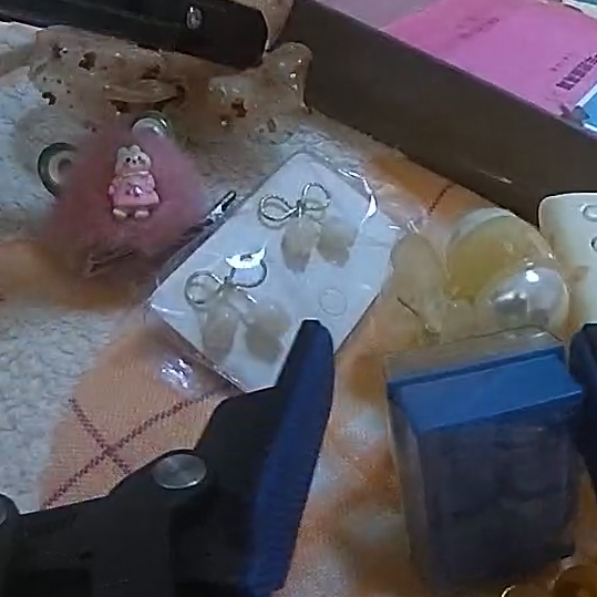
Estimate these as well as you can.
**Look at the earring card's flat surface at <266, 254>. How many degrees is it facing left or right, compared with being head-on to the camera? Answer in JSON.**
{"direction": "right", "degrees": 6}

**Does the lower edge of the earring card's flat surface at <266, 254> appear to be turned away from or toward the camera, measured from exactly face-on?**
Toward

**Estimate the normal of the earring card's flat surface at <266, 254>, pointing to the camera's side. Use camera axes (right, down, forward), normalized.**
(0.11, -0.54, -0.83)

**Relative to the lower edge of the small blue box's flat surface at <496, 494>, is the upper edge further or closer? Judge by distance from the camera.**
Closer

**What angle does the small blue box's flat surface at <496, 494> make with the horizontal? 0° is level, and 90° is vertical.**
67 deg

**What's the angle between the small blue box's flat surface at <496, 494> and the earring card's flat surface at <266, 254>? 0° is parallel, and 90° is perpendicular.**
58 deg

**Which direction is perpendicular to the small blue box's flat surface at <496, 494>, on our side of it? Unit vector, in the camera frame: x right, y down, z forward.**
(0.03, 0.41, -0.91)

